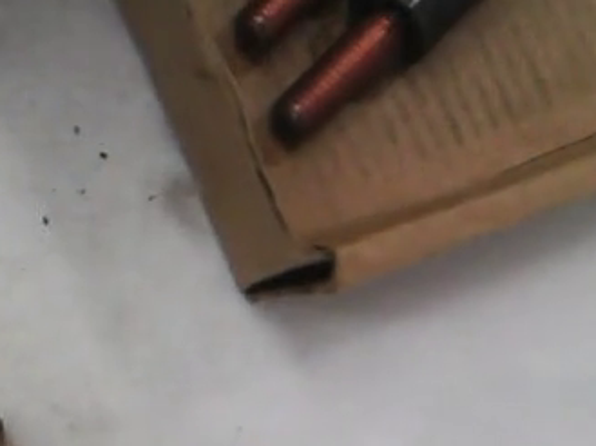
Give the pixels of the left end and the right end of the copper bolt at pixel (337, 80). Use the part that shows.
(272, 132) and (407, 24)
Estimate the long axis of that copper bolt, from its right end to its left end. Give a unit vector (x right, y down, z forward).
x=-0.73, y=0.58, z=-0.36
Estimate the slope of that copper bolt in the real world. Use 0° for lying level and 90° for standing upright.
3°
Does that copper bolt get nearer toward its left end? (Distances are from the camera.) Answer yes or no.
yes
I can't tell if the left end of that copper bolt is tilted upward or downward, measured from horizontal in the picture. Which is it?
downward
